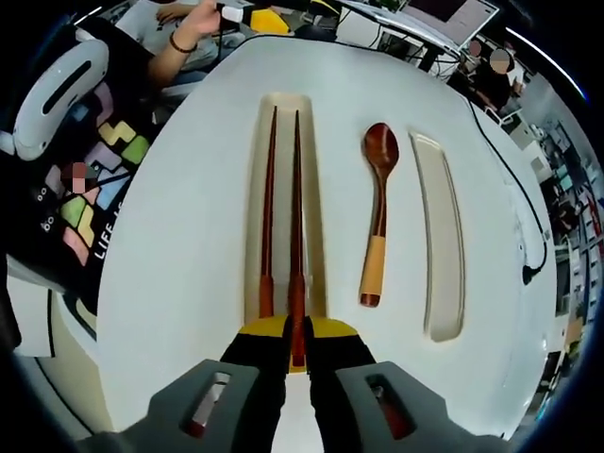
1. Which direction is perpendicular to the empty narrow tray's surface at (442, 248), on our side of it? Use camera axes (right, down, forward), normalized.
(0.12, -0.33, -0.94)
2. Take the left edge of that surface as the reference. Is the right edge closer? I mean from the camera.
no
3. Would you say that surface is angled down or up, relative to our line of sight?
up
